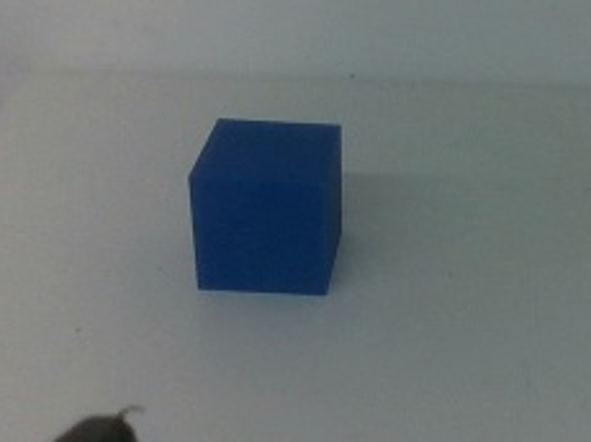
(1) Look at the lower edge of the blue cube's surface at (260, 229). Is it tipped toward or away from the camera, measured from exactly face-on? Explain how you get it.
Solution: Normal (right, down, forward): x=-0.15, y=0.54, z=-0.83
Result: Away
